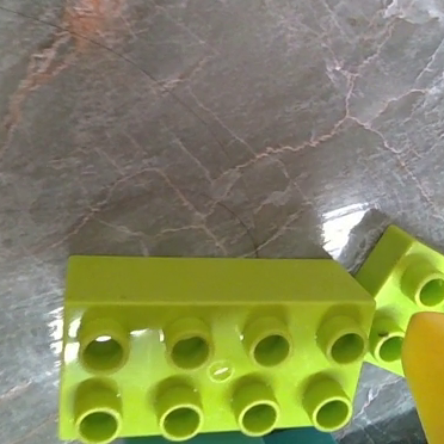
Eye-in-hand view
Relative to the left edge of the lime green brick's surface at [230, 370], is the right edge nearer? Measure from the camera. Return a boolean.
false
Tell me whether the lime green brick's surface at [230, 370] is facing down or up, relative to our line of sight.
down
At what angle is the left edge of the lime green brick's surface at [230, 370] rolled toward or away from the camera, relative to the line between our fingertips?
9 deg toward the camera
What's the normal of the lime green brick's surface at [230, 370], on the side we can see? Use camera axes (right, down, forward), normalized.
x=0.22, y=0.37, z=-0.90
